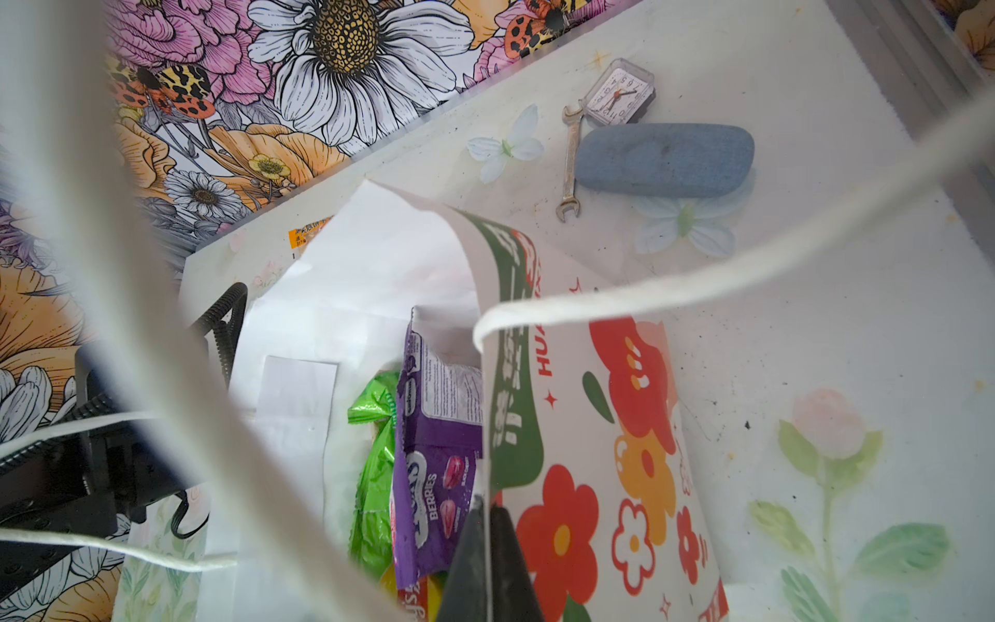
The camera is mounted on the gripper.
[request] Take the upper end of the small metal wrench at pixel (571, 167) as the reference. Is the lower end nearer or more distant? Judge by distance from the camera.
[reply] Nearer.
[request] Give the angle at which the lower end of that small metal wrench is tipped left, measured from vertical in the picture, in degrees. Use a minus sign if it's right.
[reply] 4
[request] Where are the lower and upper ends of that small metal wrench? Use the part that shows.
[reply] (567, 222) and (575, 106)
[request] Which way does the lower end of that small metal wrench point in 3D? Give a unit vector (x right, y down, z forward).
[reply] [-0.12, 0.94, -0.31]
